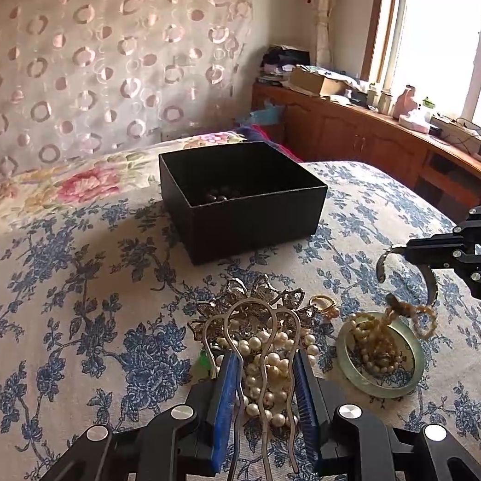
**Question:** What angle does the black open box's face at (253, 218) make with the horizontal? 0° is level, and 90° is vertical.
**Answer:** 89 degrees

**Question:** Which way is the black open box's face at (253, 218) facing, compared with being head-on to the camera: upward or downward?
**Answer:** down

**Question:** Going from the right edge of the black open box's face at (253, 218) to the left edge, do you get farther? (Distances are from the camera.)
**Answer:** no

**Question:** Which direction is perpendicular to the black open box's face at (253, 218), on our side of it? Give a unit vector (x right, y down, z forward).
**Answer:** (0.42, 0.58, -0.70)

